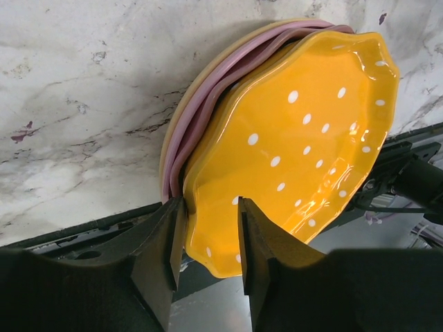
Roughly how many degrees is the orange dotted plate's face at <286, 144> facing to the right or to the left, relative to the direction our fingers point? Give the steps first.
Normal (right, down, forward): [0.54, 0.50, -0.68]
Fingers: [0.00, -0.76, 0.65]
Result: 33 deg to the right
